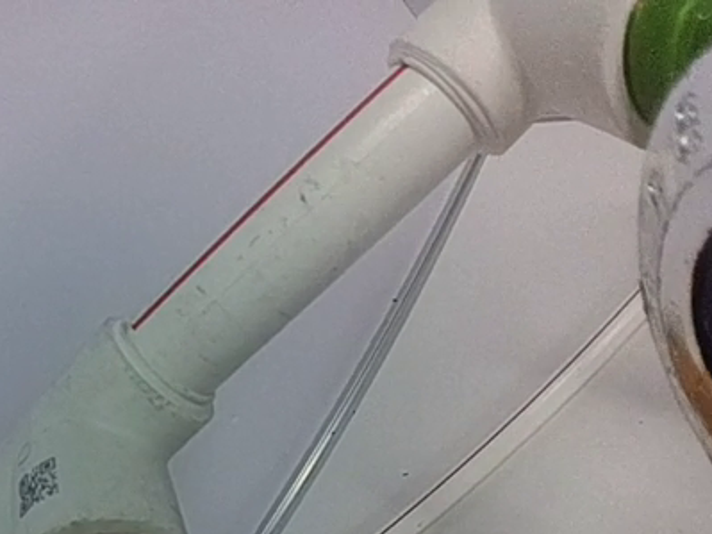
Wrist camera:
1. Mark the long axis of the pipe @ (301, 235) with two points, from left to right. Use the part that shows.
(158, 373) and (446, 98)
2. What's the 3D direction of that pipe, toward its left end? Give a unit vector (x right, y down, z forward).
(-0.74, 0.68, -0.01)
